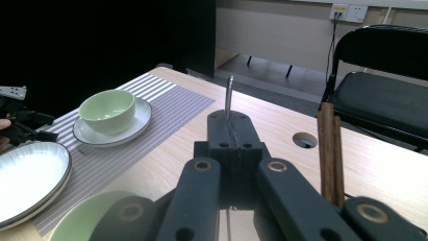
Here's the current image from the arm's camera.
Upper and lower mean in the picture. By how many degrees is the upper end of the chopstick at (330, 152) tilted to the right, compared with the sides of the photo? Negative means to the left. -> -4
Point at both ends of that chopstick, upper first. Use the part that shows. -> (326, 102) and (334, 206)
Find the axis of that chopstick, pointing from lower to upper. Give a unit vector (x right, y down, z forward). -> [0.02, -0.99, 0.15]
